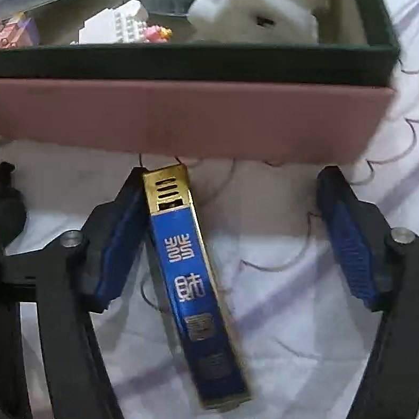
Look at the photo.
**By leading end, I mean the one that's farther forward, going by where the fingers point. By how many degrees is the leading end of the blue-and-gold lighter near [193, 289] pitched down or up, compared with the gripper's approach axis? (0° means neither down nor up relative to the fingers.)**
37° up

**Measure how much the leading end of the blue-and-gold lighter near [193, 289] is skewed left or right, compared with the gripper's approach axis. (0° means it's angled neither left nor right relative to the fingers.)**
20° left

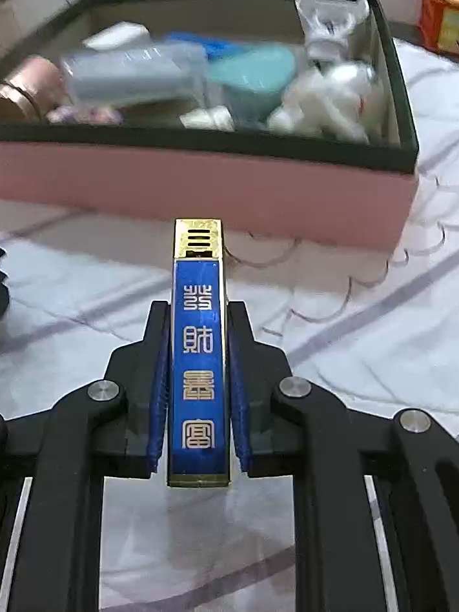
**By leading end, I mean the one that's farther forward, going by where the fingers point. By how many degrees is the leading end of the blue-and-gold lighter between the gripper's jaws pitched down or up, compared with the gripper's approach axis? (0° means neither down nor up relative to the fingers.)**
39° up

